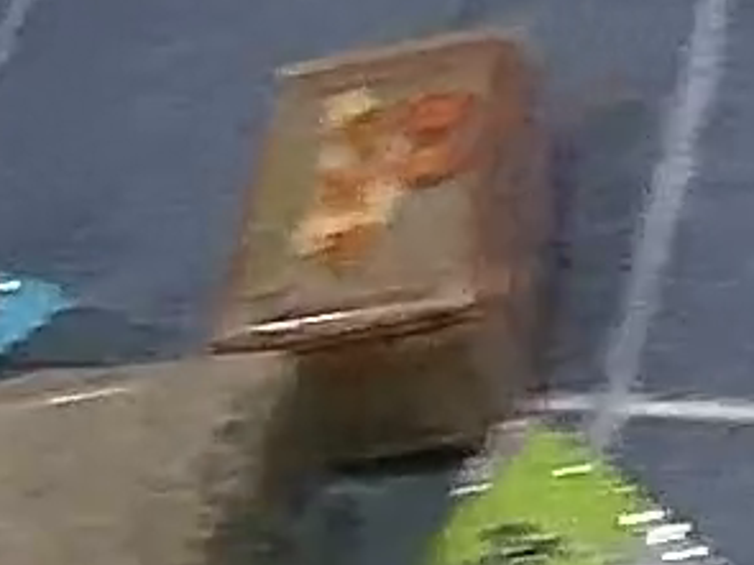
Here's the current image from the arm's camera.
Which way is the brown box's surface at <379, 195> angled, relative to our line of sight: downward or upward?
upward
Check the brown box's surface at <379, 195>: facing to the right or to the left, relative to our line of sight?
to the left
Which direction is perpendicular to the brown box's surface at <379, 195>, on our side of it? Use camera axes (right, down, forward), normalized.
(-0.31, -0.67, -0.67)
